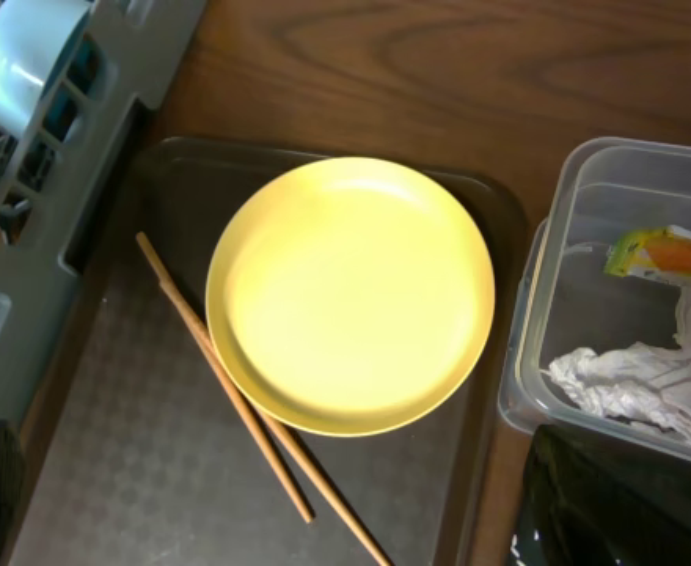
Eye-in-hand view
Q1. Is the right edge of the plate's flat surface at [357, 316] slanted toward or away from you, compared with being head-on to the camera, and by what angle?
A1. toward by 4 degrees

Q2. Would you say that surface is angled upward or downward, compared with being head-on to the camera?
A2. up

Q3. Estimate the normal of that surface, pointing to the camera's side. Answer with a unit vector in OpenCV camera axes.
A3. [-0.10, -0.25, -0.96]

